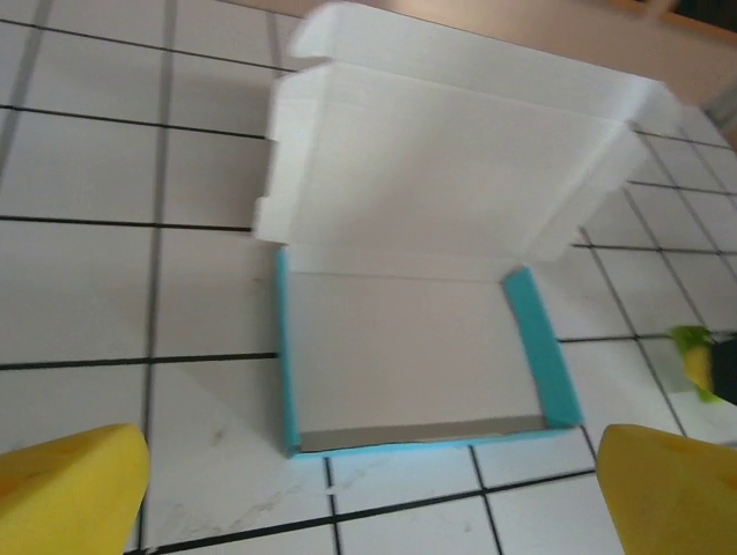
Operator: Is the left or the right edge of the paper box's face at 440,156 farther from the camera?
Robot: The right edge.
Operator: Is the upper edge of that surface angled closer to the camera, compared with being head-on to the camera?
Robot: Yes.
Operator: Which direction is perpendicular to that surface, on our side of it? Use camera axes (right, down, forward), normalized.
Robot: x=0.17, y=0.79, z=-0.59
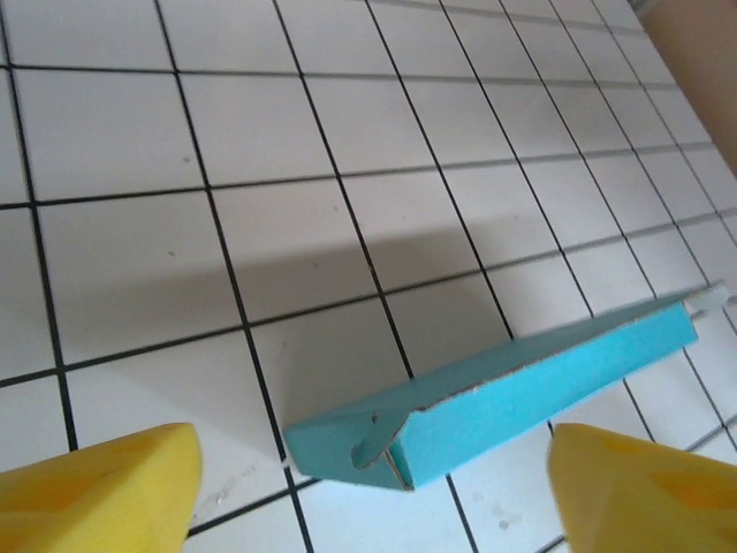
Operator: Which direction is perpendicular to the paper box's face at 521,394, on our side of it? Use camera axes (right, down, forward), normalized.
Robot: x=0.42, y=-0.25, z=-0.87
